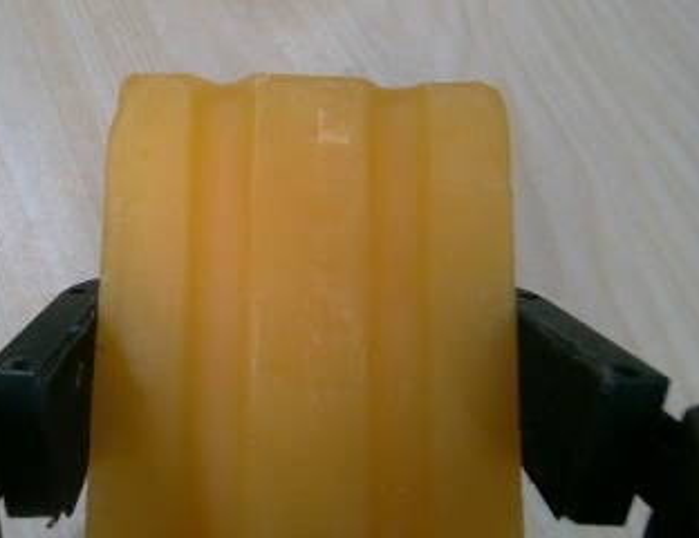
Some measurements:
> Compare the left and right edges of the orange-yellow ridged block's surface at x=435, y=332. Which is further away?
the right edge
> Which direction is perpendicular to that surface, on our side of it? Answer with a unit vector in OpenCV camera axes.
x=0.20, y=-0.08, z=-0.98
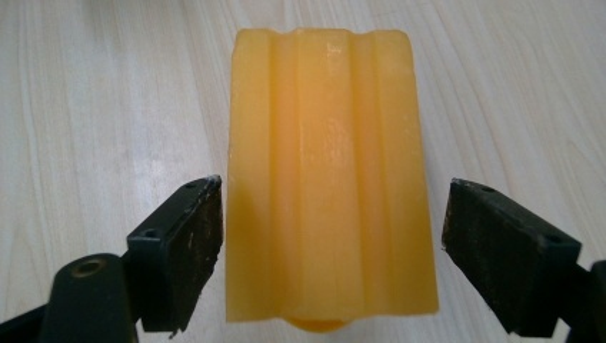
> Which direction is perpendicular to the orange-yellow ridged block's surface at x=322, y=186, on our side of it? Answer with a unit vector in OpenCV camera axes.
x=0.01, y=-0.20, z=-0.98
